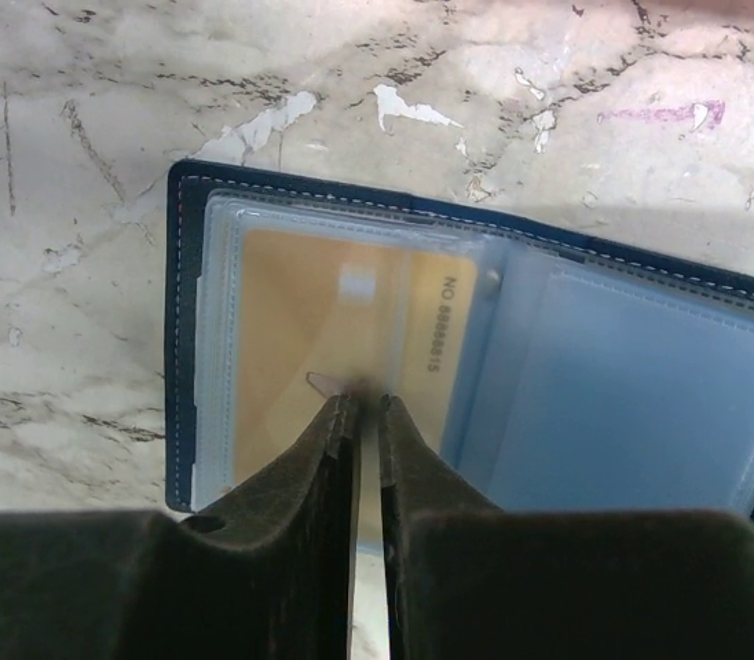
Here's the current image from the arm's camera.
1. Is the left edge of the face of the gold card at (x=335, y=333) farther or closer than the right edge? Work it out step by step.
Normal (right, down, forward): x=-0.13, y=0.35, z=-0.93
Result: Farther.
